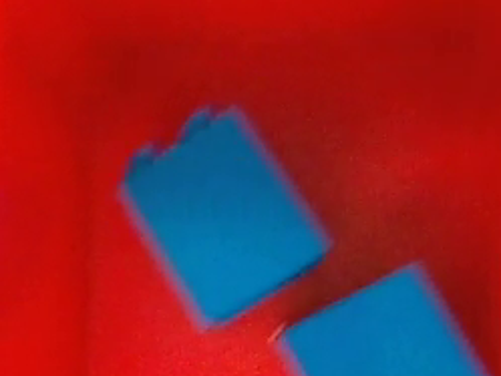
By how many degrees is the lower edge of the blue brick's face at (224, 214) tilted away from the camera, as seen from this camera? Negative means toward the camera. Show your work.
Normal (right, down, forward): [-0.07, -0.08, -0.99]
Result: -3
